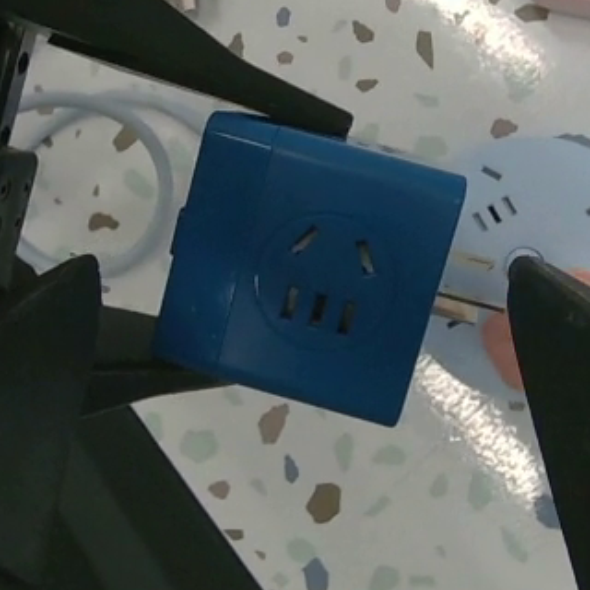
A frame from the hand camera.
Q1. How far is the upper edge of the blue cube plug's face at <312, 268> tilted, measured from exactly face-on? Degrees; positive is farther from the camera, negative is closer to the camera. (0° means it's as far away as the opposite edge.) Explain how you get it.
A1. Normal (right, down, forward): [-0.07, 0.25, -0.96]
Result: -13

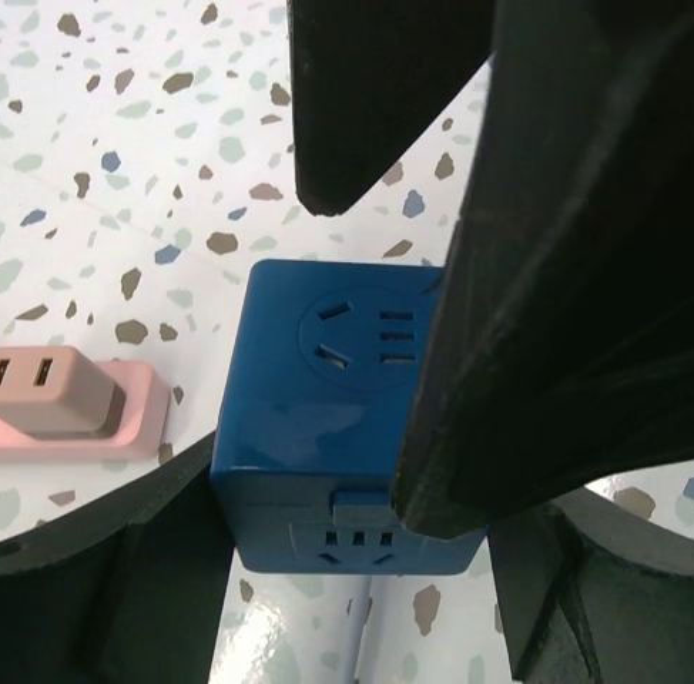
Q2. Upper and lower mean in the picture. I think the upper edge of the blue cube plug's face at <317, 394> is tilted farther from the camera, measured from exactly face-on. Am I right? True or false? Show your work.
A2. Normal (right, down, forward): [0.00, -0.65, -0.76]
Result: True.

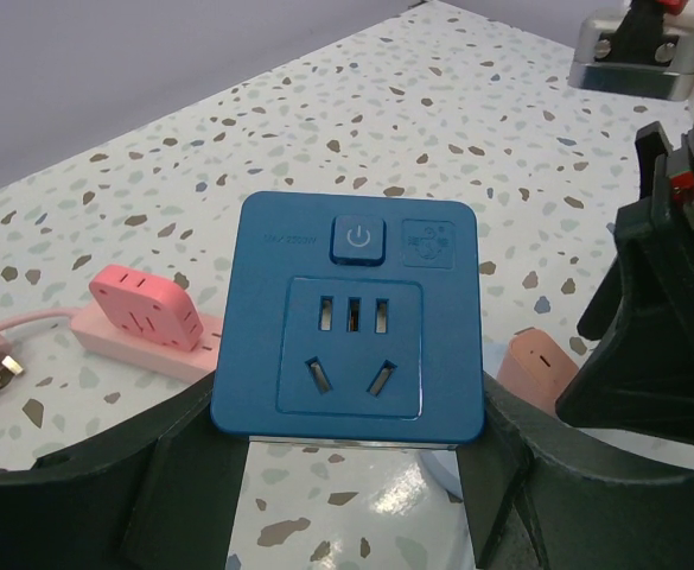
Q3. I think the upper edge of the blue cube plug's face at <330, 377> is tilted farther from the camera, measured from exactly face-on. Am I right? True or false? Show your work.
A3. Normal (right, down, forward): [-0.03, -0.37, -0.93]
Result: True.

